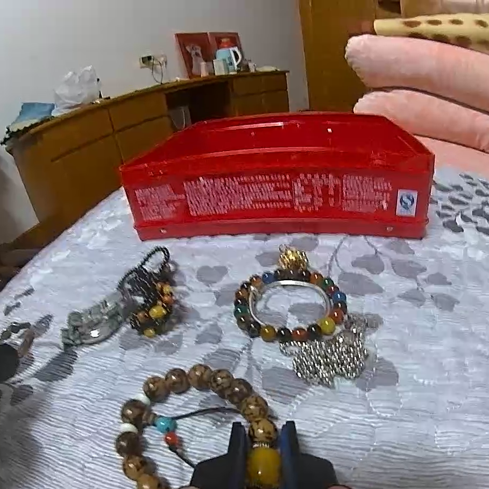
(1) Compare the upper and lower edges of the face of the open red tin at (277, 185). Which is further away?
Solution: lower
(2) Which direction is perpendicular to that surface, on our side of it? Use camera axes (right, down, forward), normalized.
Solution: (-0.19, 0.49, -0.85)
